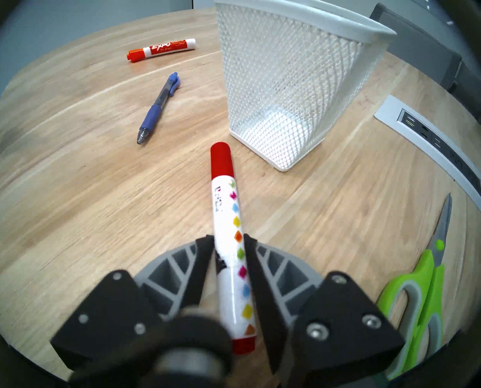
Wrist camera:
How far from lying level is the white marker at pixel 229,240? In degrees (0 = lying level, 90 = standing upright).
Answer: 0 degrees
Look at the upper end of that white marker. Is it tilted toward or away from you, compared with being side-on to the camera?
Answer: Away from me
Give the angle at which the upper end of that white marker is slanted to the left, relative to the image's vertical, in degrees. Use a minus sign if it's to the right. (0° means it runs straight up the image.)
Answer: 6
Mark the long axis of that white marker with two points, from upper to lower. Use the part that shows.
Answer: 220,142 and 241,354
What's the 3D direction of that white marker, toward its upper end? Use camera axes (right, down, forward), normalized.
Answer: x=-0.13, y=-0.83, z=0.54
